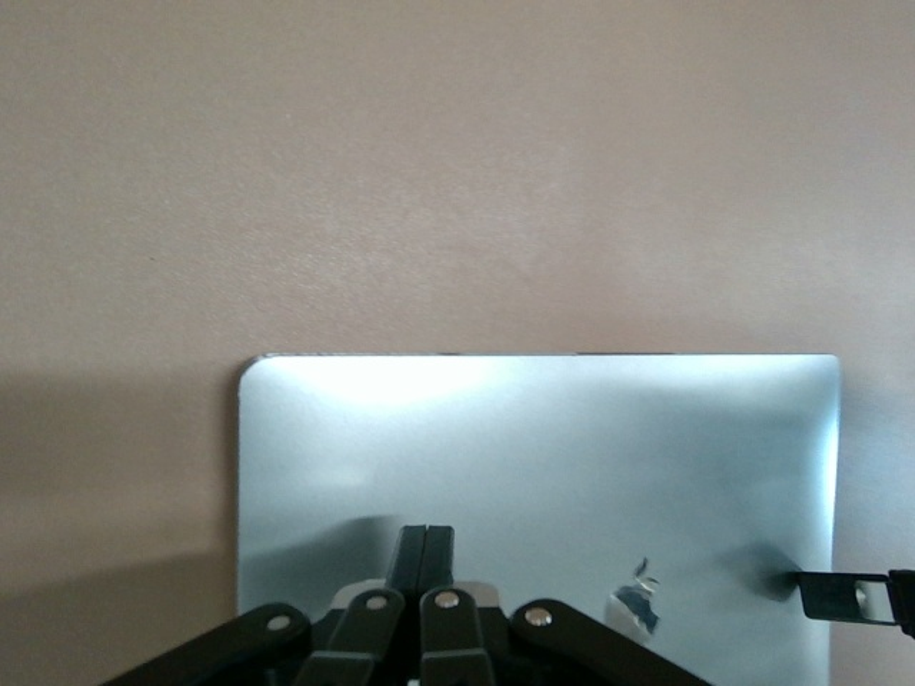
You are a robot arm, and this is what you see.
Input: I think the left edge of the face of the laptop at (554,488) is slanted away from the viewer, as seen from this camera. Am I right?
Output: No
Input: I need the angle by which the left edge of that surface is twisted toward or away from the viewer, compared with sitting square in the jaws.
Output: Toward the viewer by 27°
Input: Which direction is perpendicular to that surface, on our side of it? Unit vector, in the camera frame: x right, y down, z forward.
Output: x=0.44, y=0.03, z=-0.90
